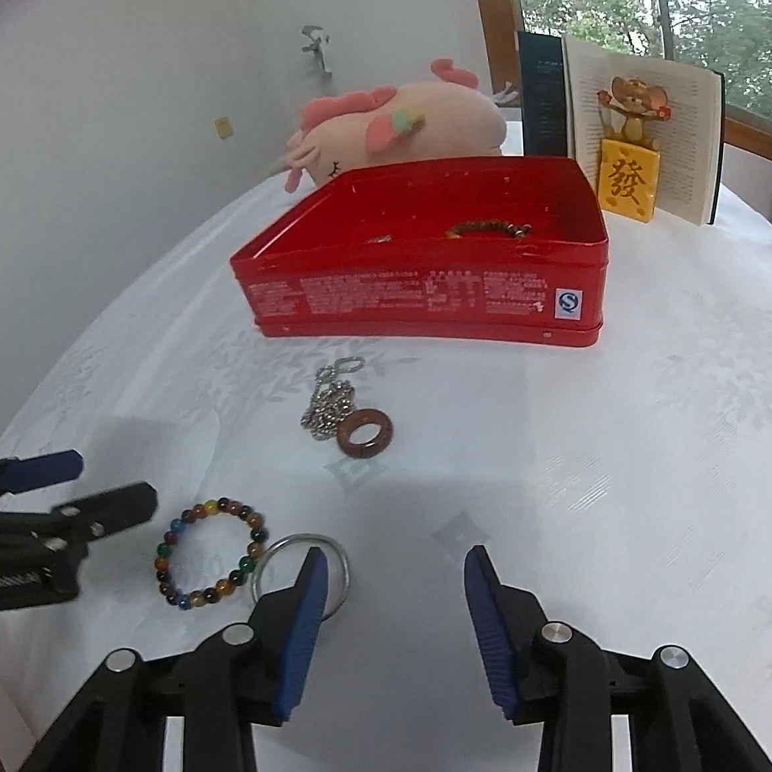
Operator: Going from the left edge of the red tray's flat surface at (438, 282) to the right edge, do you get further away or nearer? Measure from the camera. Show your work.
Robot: Normal (right, down, forward): (-0.30, 0.68, -0.67)
Result: Nearer.
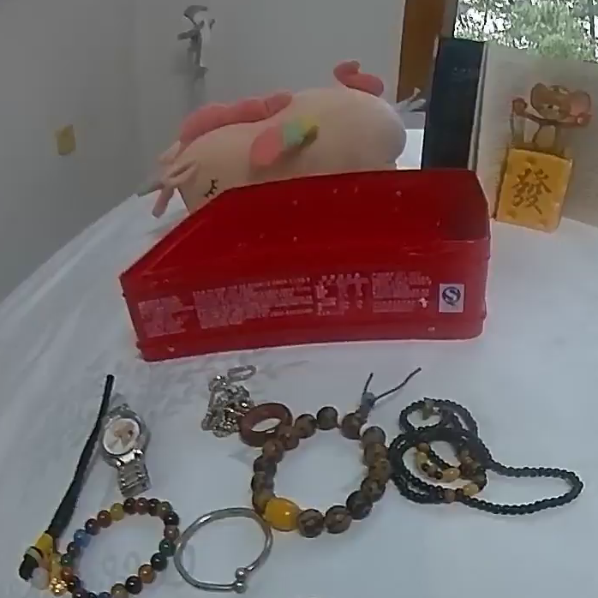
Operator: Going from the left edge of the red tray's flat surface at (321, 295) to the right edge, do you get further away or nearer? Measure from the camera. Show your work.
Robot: Normal (right, down, forward): (-0.21, 0.42, -0.88)
Result: Nearer.
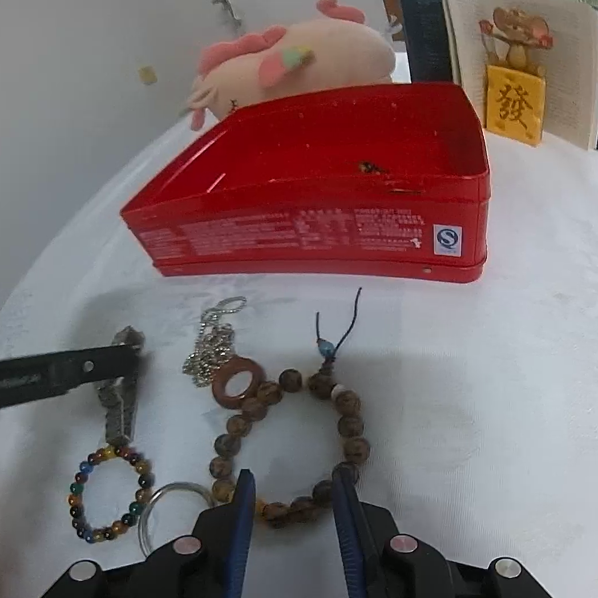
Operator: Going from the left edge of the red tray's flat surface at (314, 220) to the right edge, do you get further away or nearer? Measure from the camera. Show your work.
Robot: Normal (right, down, forward): (-0.31, 0.72, -0.63)
Result: Nearer.
